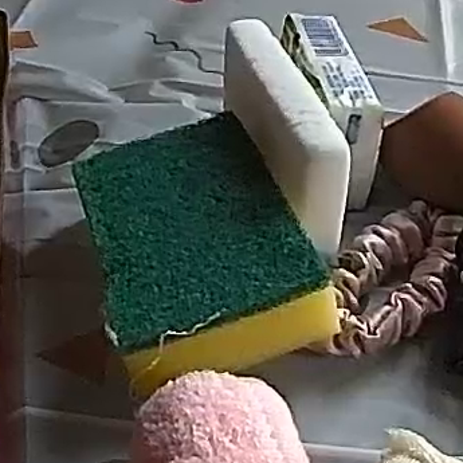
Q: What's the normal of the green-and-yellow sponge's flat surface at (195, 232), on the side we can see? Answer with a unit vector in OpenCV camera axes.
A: (-0.15, -0.71, -0.69)
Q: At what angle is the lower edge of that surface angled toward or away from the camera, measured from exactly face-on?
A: Toward by 46 deg
